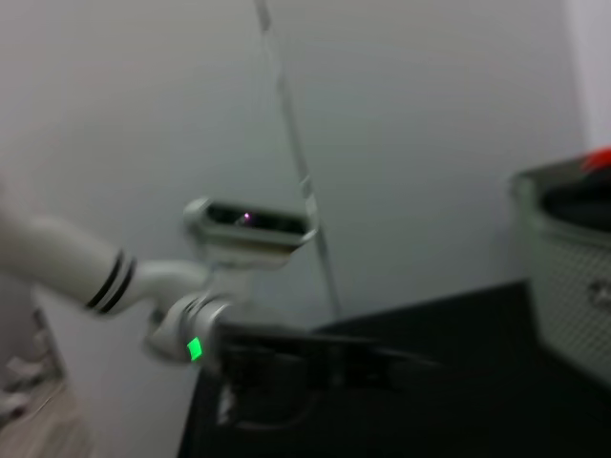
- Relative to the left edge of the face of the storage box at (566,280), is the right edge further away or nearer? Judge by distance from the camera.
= nearer
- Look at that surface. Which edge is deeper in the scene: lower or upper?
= the lower edge
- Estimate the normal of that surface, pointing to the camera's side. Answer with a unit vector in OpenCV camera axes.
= (-0.95, 0.30, -0.11)
